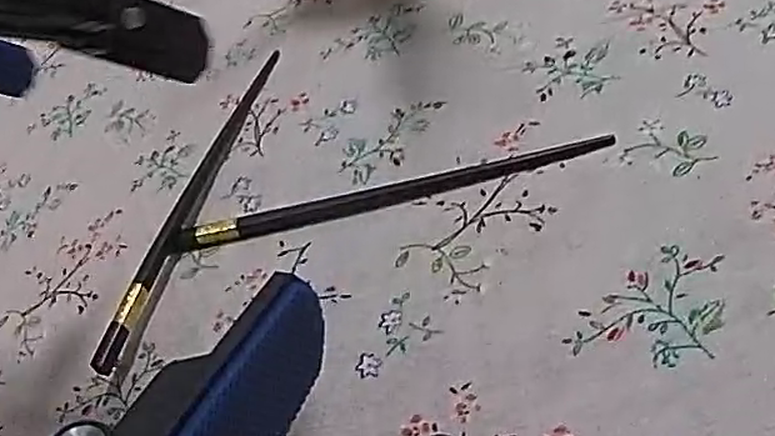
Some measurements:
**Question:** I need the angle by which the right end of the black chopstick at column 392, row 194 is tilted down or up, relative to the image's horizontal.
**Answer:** up by 13°

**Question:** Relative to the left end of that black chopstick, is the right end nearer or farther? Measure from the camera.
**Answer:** nearer

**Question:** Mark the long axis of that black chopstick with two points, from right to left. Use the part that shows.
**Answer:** column 615, row 139 and column 171, row 244

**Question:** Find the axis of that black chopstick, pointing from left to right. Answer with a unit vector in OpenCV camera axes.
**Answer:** (0.95, -0.23, -0.21)

